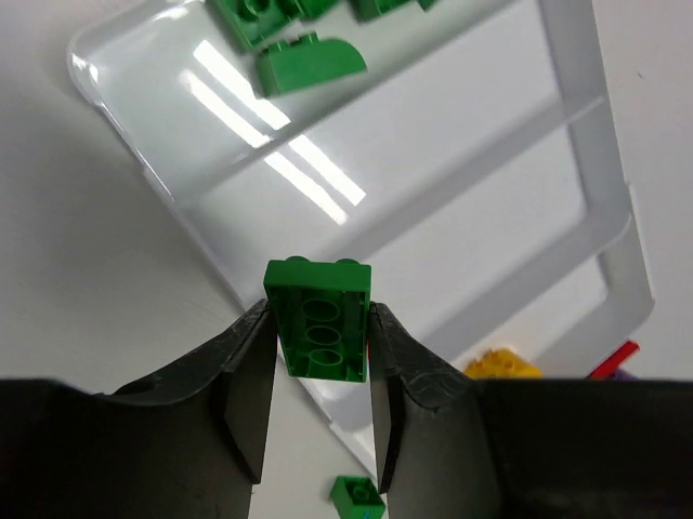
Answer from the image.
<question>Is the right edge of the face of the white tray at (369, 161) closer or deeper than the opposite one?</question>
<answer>Deeper.</answer>
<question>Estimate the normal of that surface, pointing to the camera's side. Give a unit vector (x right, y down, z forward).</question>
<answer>[0.37, 0.31, -0.88]</answer>
